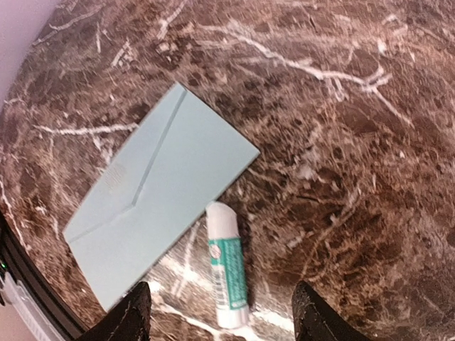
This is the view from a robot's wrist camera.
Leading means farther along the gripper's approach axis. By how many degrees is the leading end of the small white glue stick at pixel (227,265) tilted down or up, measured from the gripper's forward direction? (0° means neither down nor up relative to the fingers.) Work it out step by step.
Ends: upper (220,201); lower (233,328)
Axis, lower to upper (right, down, forward): [-0.10, -0.96, 0.27]
Fingers: [-0.02, -0.43, 0.90]
Result: up by 49°
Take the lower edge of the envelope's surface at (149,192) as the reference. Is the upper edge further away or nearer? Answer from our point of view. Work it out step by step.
Normal (right, down, forward): [-0.31, -0.20, -0.93]
Result: further away
